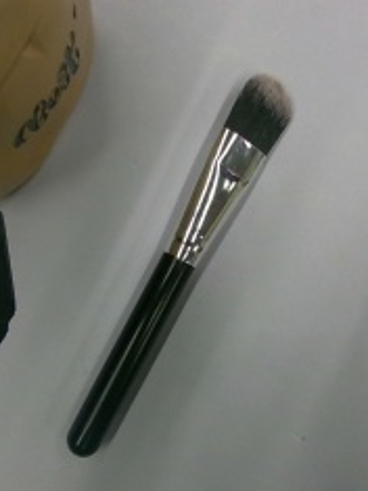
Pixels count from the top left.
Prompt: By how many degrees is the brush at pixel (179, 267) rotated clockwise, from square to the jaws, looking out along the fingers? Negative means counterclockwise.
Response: 28

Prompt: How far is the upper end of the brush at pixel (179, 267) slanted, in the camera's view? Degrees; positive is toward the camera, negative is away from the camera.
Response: -1

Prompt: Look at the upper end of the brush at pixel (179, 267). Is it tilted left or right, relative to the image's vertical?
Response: right

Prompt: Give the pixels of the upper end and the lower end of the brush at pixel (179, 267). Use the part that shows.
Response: (275, 79) and (81, 457)

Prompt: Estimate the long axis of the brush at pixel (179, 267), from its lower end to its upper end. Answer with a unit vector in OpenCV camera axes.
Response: (0.45, -0.89, 0.05)

